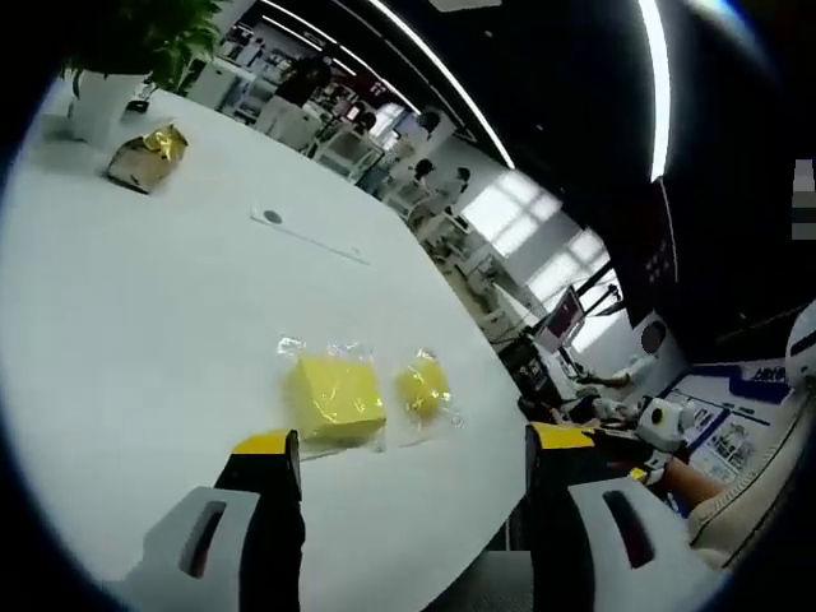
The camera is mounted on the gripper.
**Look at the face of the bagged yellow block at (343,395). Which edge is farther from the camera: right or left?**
the right edge

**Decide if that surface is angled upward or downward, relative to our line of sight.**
upward

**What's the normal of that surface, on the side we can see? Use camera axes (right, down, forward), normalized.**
(0.64, -0.67, -0.38)

